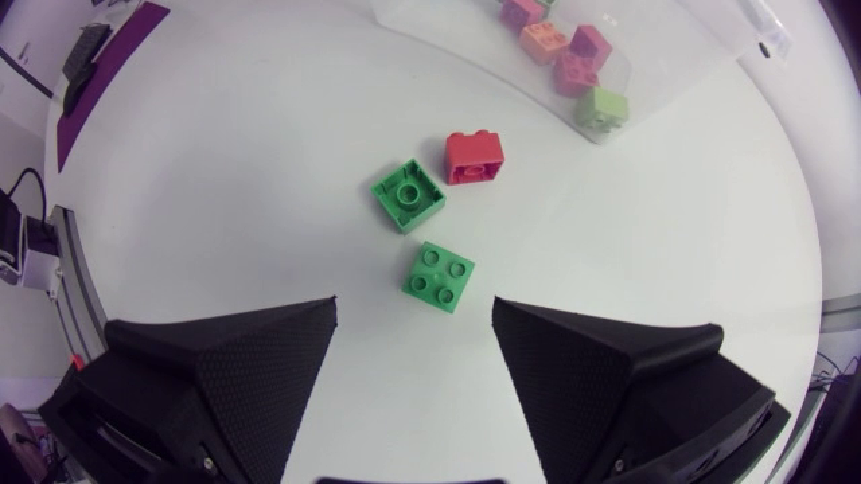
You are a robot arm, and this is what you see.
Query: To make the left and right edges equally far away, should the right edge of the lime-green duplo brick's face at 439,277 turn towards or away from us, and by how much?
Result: Turn it towards us by 2 deg
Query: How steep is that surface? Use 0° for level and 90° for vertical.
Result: 2 deg
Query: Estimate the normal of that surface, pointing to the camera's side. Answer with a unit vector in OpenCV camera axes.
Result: x=0.00, y=-0.14, z=-0.99
